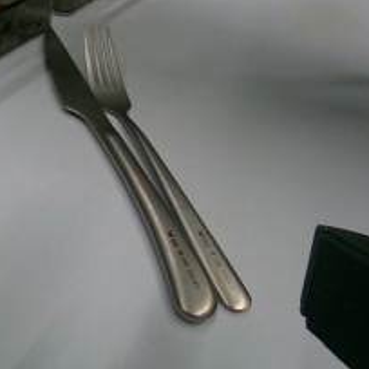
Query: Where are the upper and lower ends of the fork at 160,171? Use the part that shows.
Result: 78,36 and 243,309
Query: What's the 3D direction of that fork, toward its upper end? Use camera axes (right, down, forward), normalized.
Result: [-0.44, -0.71, 0.55]
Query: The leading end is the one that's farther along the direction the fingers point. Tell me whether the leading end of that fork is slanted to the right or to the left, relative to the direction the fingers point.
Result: left
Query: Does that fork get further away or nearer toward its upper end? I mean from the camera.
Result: further away
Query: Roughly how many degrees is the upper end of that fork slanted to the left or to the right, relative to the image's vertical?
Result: 31° left
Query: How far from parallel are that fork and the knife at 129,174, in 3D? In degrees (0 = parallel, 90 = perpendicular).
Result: 3°
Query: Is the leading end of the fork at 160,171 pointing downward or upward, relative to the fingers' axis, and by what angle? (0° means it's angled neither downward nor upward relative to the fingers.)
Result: 34° up
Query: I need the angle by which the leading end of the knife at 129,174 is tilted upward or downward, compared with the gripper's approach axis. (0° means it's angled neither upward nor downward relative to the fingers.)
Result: 34° up
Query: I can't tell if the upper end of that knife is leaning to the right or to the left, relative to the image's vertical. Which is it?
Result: left
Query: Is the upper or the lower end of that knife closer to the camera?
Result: lower
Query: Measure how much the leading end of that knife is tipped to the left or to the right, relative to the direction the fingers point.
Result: 24° left
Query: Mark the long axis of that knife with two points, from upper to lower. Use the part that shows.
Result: 41,34 and 215,314
